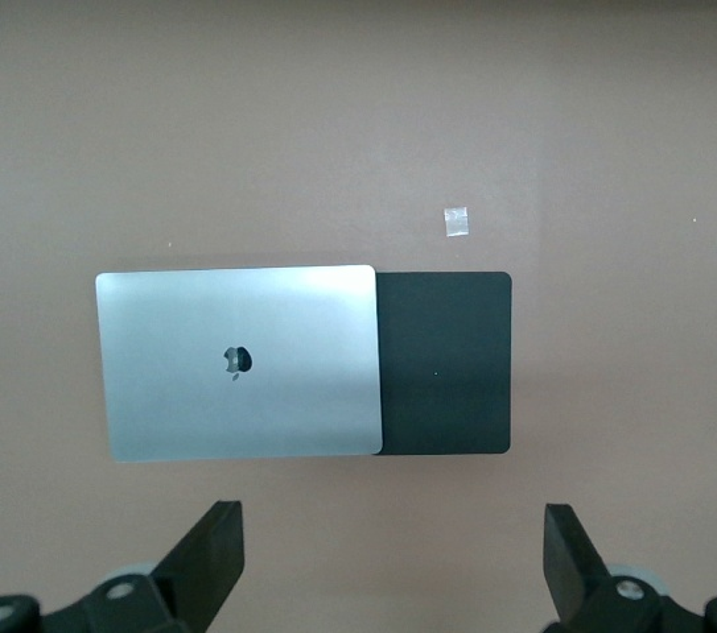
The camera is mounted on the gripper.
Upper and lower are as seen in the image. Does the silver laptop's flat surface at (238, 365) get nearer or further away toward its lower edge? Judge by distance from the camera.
further away
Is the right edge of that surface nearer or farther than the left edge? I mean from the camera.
nearer
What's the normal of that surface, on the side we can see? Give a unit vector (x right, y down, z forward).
[-0.12, 0.09, -0.99]
